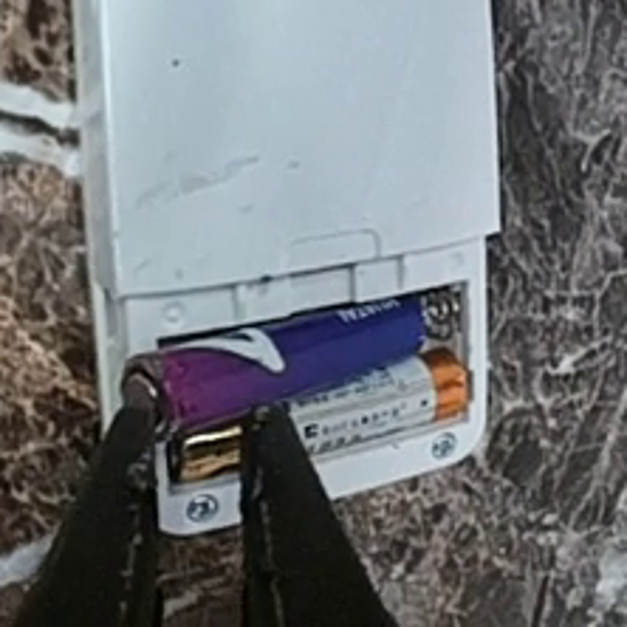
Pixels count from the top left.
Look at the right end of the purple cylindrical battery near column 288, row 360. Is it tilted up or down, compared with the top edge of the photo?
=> Up.
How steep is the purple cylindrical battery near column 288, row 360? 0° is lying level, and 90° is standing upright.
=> 14°.
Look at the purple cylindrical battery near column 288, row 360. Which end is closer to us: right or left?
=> The left end.
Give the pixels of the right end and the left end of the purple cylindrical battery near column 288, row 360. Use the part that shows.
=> column 427, row 318 and column 148, row 396
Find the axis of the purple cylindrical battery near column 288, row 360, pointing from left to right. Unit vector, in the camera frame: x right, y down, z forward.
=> (0.77, -0.20, 0.61)
